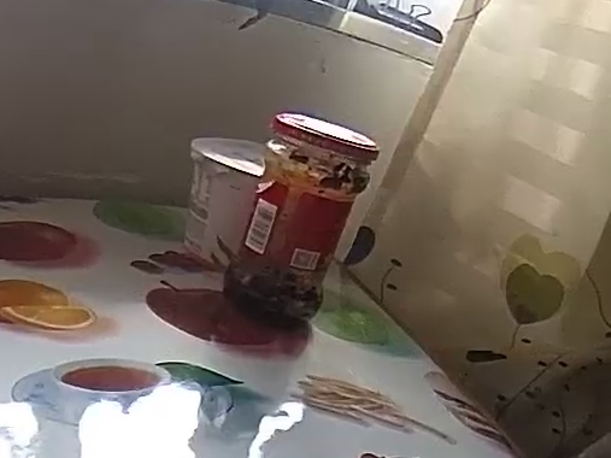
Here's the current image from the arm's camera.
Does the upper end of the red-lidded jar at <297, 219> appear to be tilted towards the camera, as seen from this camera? Yes.
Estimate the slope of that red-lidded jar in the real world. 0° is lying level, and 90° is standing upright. 89 deg.
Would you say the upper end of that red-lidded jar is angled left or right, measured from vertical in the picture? Right.
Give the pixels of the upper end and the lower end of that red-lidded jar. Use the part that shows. <331, 123> and <264, 317>
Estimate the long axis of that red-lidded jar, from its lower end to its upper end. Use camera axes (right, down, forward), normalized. [0.31, -0.92, -0.25]
